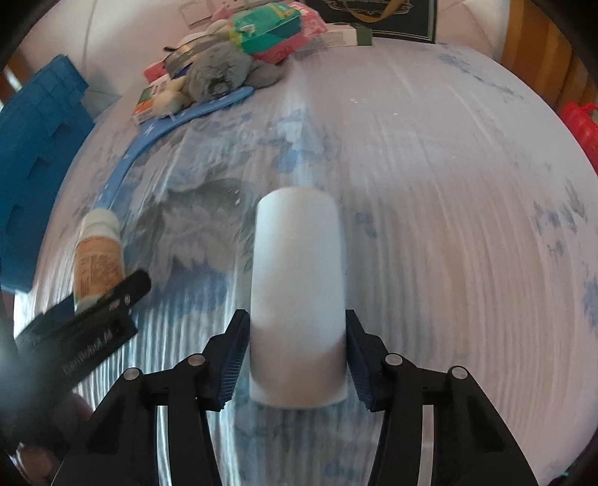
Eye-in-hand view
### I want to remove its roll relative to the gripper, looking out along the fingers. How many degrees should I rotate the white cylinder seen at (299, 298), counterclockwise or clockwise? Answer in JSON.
{"turn": "clockwise", "degrees": 1}

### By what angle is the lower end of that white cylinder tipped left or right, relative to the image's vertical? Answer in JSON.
{"direction": "right", "degrees": 1}

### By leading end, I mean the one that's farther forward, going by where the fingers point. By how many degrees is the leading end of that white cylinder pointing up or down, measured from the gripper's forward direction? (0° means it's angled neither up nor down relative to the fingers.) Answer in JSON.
{"direction": "up", "degrees": 57}

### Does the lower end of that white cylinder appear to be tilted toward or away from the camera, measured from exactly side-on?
toward

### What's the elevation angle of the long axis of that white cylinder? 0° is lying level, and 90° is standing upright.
3°

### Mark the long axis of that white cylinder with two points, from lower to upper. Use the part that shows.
(300, 408) and (297, 186)

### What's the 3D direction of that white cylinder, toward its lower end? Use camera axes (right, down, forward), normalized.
(0.02, 0.93, -0.36)

